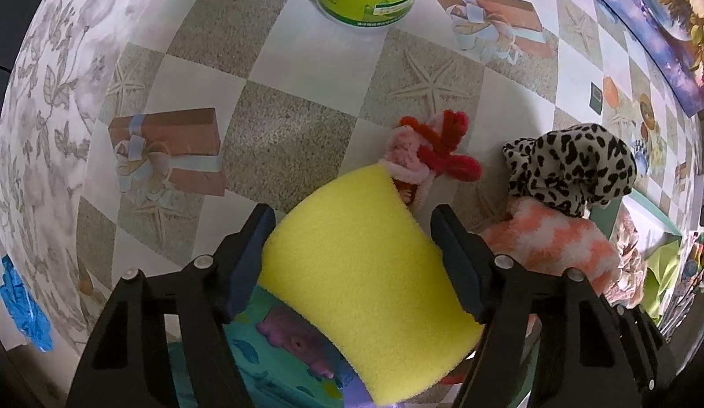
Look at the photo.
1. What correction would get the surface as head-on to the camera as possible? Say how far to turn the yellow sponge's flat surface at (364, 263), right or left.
Turn it left by 7 degrees.
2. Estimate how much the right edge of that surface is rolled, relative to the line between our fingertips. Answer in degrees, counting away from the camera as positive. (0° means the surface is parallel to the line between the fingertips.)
3
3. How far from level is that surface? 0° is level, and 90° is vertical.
25 degrees.
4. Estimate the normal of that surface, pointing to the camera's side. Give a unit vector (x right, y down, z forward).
[0.07, -0.29, -0.95]
